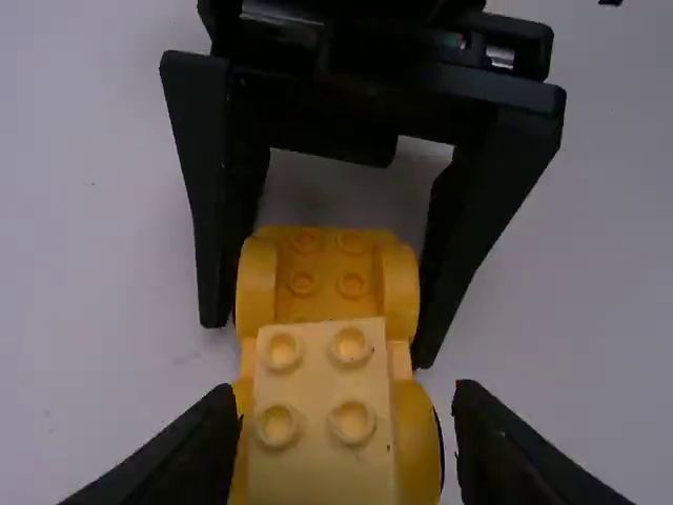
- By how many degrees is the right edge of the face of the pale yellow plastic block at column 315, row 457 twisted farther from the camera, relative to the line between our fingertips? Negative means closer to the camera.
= -5
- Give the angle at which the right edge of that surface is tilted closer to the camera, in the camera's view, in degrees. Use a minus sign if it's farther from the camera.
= 9
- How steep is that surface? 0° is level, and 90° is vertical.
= 13°
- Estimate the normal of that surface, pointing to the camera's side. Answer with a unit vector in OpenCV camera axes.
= x=-0.12, y=-0.46, z=-0.88
